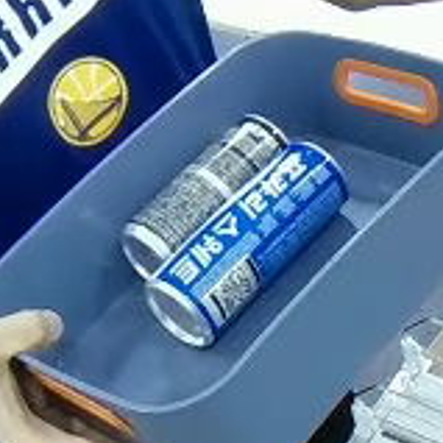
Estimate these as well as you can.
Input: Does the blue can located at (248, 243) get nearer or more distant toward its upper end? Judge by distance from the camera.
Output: more distant
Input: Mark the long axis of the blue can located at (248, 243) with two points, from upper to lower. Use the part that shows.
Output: (333, 160) and (166, 328)
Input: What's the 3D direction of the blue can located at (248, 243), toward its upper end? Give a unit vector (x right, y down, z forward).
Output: (0.66, -0.65, 0.38)
